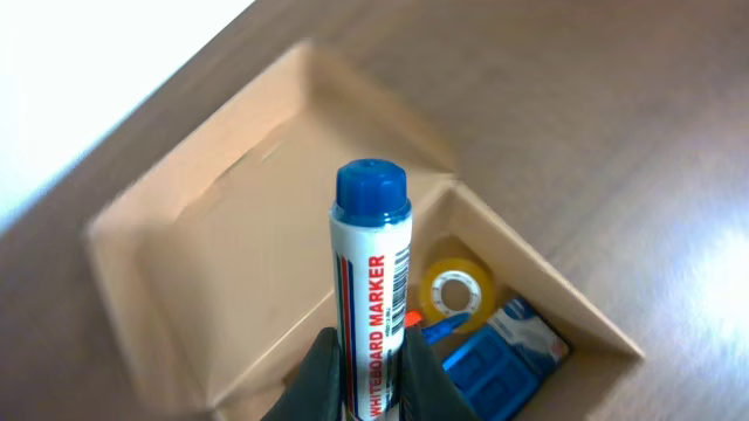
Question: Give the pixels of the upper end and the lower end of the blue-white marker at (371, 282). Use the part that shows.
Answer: (372, 159) and (369, 419)

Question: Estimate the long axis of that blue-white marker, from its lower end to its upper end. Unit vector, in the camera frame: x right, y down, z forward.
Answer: x=0.01, y=-0.90, z=-0.43

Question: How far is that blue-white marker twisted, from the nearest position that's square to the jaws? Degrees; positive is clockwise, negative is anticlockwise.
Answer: 0

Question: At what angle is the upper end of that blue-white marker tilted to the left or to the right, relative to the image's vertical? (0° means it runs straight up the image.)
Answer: to the right by 1°

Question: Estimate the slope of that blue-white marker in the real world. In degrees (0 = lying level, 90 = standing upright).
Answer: 41°

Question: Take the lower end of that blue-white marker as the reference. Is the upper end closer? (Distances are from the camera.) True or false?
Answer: true

